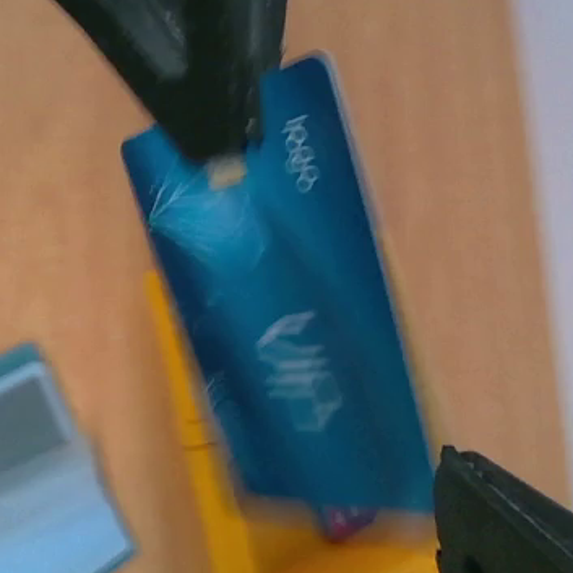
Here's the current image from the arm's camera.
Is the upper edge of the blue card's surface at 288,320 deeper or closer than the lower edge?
Closer.
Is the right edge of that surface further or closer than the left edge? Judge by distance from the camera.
Closer.
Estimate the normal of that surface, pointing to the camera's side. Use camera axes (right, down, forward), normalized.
x=-0.45, y=0.30, z=-0.84
